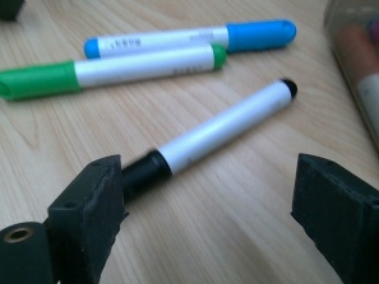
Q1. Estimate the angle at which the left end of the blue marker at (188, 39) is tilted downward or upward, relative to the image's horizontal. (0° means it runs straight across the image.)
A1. down by 4°

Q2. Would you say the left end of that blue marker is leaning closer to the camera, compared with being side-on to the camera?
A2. yes

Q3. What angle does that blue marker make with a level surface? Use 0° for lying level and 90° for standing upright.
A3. 1°

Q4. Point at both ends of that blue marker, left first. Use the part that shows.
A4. (83, 46) and (296, 32)

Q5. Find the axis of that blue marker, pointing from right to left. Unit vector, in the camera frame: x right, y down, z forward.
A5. (-0.98, 0.11, -0.14)

